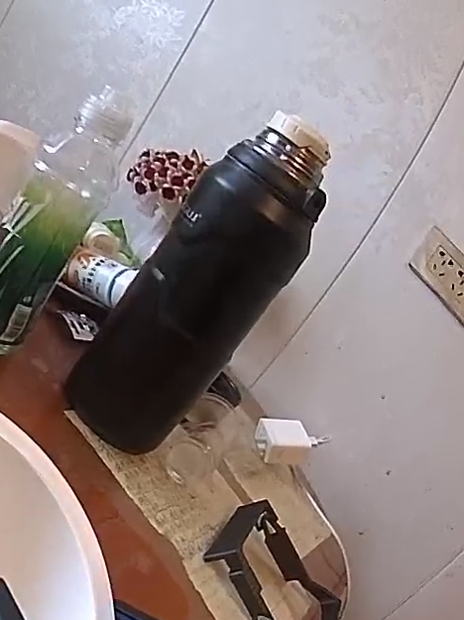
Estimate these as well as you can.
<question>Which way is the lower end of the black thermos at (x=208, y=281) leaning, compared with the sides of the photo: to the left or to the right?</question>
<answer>left</answer>
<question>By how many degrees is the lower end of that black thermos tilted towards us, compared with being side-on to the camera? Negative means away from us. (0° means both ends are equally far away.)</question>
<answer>-9</answer>
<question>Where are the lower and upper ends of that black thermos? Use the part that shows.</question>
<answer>(x=96, y=434) and (x=306, y=124)</answer>
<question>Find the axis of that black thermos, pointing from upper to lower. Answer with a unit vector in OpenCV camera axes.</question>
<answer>[-0.61, 0.78, 0.15]</answer>
